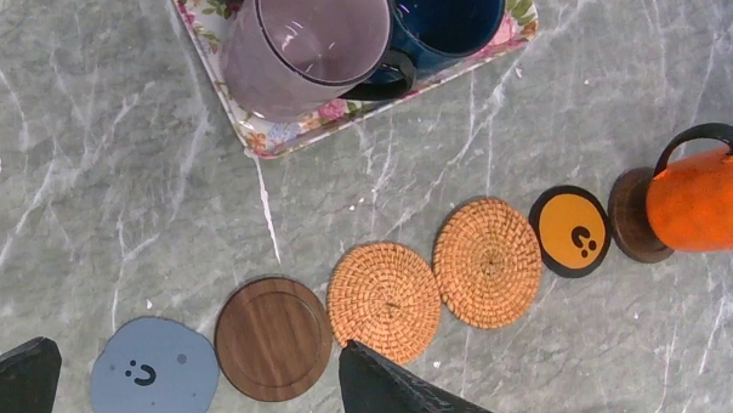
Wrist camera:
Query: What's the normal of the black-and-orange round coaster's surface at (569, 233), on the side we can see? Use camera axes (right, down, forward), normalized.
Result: [0.51, -0.16, -0.84]
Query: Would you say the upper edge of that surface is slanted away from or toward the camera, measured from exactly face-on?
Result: away
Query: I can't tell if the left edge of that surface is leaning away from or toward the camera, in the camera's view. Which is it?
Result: toward
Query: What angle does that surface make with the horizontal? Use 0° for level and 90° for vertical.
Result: 0°
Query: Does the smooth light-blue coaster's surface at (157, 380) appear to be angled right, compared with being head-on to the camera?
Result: yes
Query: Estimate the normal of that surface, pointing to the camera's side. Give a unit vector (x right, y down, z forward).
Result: [0.51, -0.15, -0.84]
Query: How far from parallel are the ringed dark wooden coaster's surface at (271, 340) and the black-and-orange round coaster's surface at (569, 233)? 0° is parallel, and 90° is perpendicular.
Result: 0°
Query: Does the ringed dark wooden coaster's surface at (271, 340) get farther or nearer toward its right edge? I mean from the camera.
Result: farther
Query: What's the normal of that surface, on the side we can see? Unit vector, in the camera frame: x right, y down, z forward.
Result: [0.52, -0.16, -0.84]
